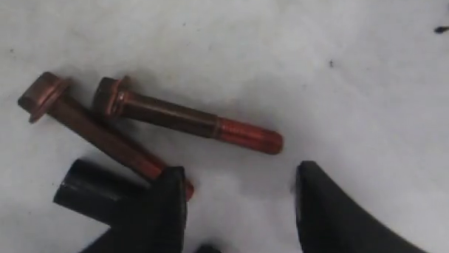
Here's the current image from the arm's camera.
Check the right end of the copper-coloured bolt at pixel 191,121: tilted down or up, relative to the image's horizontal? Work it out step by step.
Ends: right 282,145; left 94,96
Result: down

